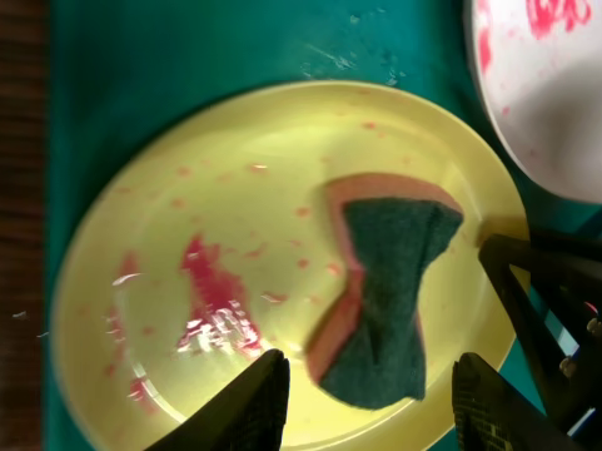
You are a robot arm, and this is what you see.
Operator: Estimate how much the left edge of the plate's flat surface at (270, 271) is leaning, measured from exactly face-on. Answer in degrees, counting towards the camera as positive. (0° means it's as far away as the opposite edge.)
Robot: 8
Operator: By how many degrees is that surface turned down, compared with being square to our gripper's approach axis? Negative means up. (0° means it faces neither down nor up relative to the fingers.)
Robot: -6
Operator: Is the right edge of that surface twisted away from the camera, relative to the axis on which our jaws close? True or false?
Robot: True
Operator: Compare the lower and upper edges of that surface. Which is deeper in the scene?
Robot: The lower edge
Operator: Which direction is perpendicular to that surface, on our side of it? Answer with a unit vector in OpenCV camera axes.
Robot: [0.18, 0.33, -0.93]
